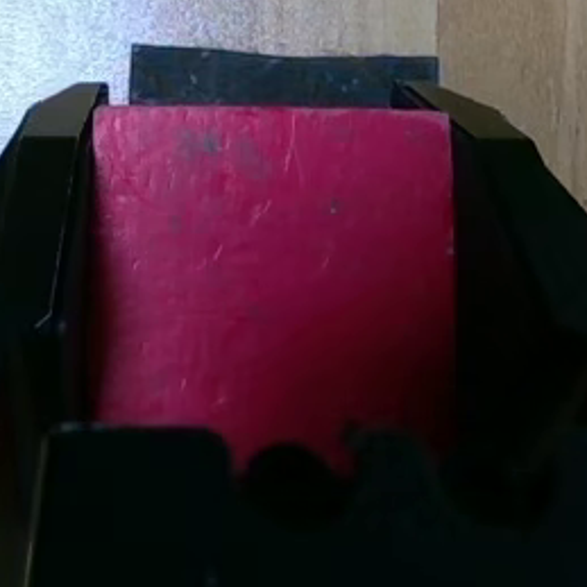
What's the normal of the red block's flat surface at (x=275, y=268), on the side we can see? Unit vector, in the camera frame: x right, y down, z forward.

[0.15, 0.03, -0.99]

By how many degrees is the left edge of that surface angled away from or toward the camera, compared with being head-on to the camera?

Toward by 8 deg

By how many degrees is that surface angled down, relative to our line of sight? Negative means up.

0

